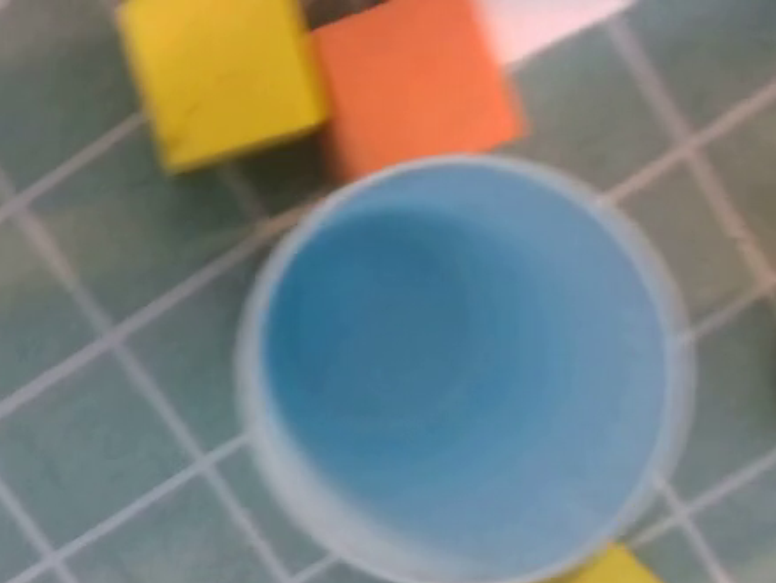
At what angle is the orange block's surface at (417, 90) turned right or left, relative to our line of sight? 12 deg right
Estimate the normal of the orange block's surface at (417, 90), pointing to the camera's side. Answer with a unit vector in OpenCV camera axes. (0.19, 0.05, -0.98)
